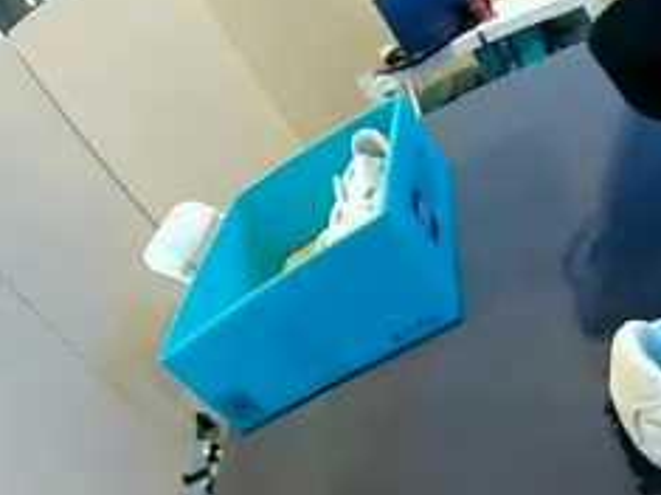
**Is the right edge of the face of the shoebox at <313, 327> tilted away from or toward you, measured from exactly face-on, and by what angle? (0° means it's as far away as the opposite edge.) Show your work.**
Normal (right, down, forward): (-0.08, 0.53, -0.84)
Result: Toward by 6 degrees.

